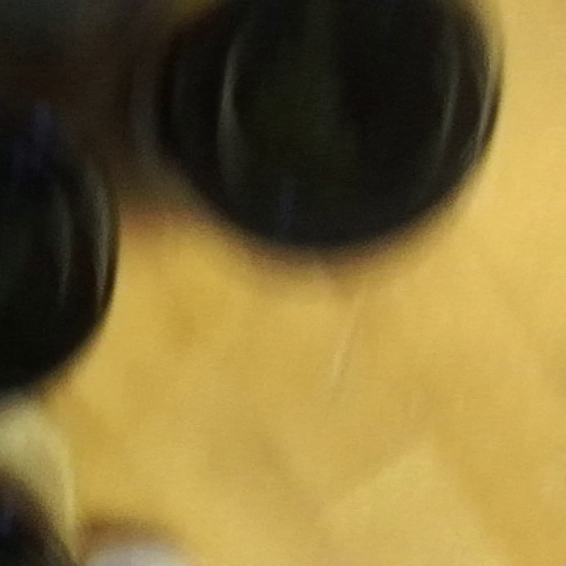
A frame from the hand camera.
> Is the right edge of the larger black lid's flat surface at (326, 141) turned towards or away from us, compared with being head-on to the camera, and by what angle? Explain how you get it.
Normal (right, down, forward): [0.20, 0.08, -0.98]
Result: away by 13°
